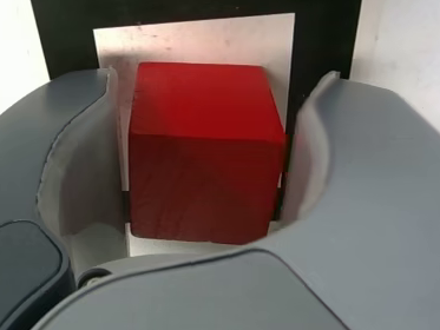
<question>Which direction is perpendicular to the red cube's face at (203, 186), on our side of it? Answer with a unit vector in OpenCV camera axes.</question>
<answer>x=0.03, y=0.57, z=-0.82</answer>
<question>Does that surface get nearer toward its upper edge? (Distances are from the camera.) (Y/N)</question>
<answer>Y</answer>
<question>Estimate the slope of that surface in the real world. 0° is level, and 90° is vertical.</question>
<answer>6°.</answer>
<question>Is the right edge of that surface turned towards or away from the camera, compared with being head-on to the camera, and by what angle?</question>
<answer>0°.</answer>
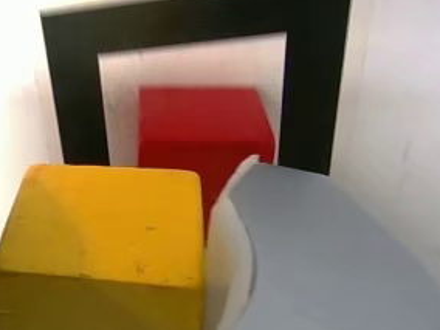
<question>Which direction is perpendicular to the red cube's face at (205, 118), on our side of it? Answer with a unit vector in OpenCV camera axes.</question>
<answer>x=0.09, y=-0.86, z=-0.50</answer>
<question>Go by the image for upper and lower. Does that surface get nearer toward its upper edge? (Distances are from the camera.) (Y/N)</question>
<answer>N</answer>
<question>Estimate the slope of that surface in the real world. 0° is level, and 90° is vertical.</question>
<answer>89°.</answer>
